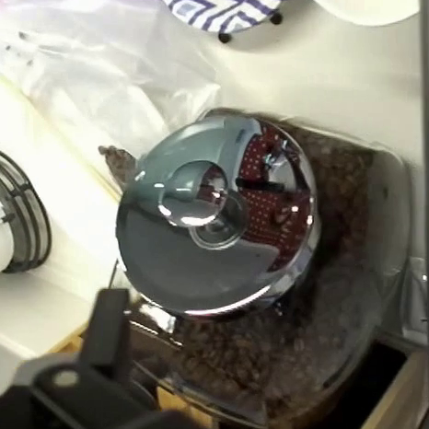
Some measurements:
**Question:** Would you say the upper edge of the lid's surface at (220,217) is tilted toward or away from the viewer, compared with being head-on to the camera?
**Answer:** Away from the viewer

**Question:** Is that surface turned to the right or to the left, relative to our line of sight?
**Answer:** To the left

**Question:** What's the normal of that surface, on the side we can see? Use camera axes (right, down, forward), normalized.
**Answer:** x=-0.29, y=-0.23, z=-0.93

